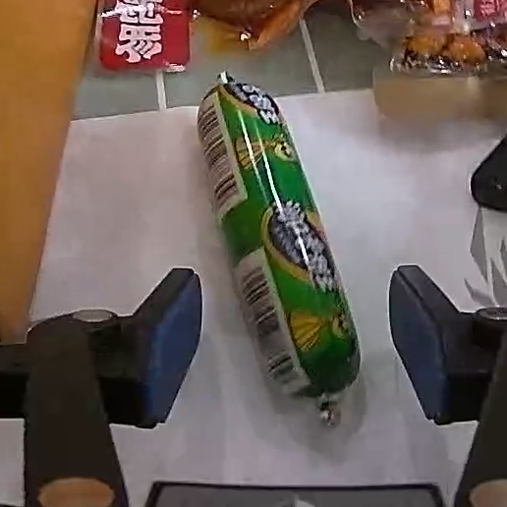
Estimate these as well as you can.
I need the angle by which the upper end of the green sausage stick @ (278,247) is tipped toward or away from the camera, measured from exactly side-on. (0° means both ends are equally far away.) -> 24° away
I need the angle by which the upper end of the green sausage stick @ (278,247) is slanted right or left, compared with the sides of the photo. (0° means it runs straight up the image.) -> 18° left
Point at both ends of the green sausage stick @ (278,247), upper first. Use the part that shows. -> (223,75) and (335,418)
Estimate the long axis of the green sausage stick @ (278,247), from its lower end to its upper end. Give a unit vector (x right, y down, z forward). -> (-0.27, -0.88, 0.38)
